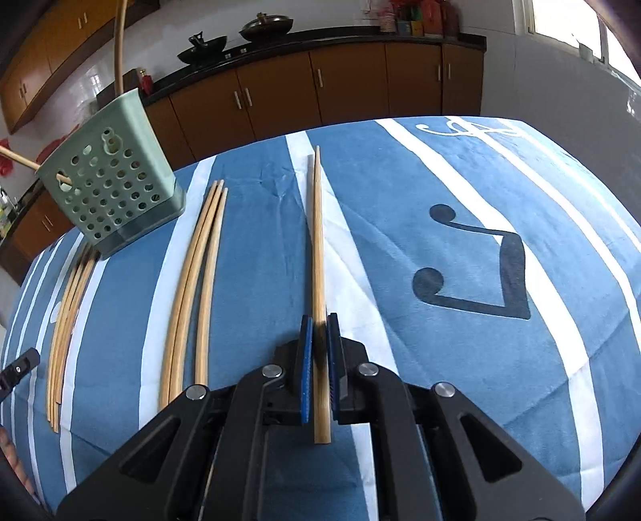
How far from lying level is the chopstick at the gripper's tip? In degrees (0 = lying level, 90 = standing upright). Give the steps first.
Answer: Ends: upper (316, 146); lower (321, 443)
Axis, lower to upper (right, down, forward): (-0.02, -0.76, 0.65)
Up: (-0.14, -0.63, -0.76)
Result: 1°
